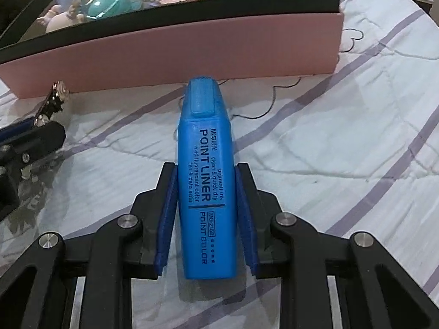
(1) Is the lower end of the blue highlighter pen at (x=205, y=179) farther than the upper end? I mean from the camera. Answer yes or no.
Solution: No.
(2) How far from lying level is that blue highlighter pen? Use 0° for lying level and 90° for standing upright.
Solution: 5°.
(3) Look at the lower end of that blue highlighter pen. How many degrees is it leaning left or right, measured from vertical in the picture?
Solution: Right by 1°.
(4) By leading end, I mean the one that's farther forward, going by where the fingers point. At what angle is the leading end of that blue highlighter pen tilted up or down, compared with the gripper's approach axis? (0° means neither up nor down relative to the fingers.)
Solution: Up by 41°.
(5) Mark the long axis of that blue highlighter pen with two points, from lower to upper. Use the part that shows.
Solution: (x=208, y=279) and (x=203, y=77)
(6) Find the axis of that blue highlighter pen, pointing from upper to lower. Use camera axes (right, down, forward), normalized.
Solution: (0.05, 0.93, -0.37)
